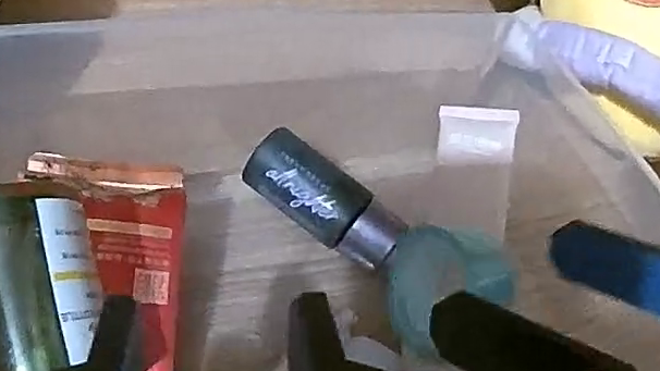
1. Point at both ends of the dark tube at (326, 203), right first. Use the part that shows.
(397, 260) and (255, 147)
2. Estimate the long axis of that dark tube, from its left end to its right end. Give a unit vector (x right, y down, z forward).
[0.78, 0.62, -0.04]
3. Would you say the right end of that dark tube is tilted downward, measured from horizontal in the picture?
yes
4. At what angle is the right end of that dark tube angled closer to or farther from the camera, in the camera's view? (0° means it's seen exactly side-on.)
closer by 2 degrees
